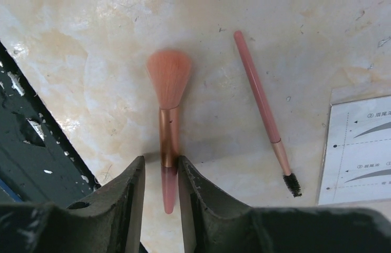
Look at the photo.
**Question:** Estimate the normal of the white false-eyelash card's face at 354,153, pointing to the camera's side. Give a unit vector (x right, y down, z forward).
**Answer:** (0.02, 0.52, -0.86)

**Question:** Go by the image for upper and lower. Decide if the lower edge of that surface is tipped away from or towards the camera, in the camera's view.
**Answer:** away from the camera

